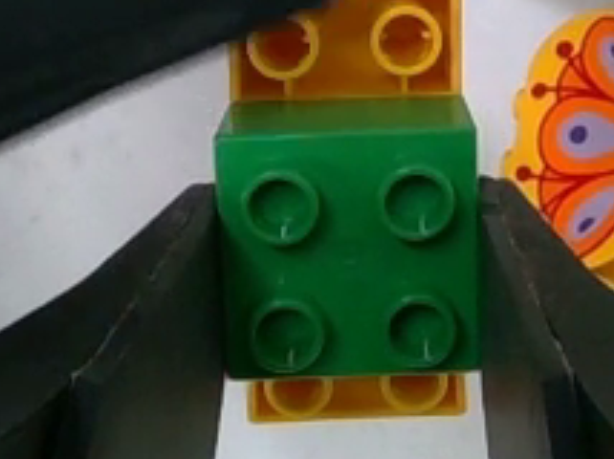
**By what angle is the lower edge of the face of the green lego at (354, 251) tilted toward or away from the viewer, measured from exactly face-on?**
17 deg away from the viewer.

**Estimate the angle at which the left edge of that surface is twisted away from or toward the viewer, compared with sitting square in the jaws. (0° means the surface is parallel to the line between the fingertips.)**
1 deg toward the viewer.

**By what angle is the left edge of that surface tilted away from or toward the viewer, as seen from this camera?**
2 deg away from the viewer.

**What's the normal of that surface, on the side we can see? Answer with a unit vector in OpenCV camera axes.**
(-0.07, 0.27, -0.96)

